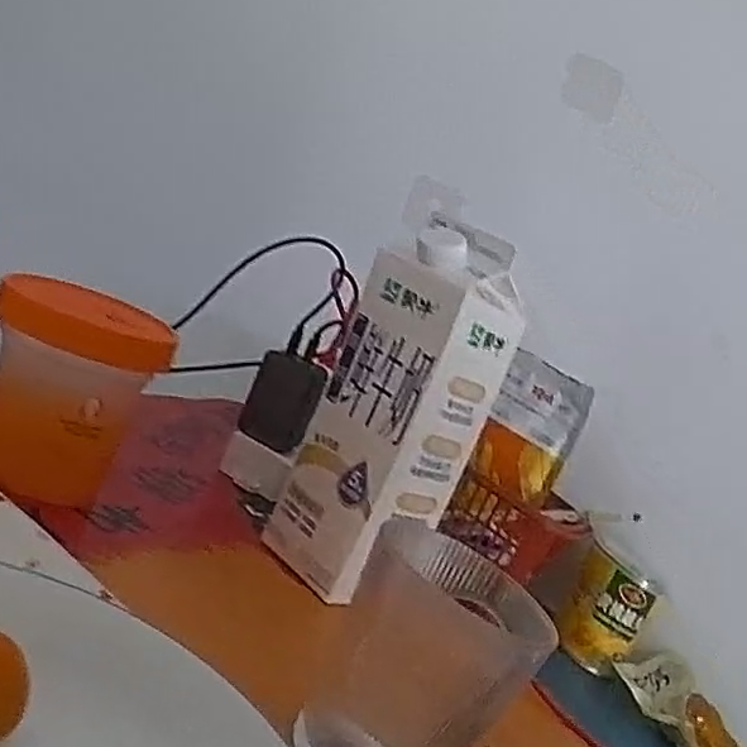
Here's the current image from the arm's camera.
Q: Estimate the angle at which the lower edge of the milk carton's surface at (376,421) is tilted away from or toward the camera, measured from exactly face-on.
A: toward the camera by 10°
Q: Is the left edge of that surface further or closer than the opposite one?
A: further
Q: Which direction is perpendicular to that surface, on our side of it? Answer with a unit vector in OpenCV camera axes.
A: [-0.60, -0.16, -0.78]
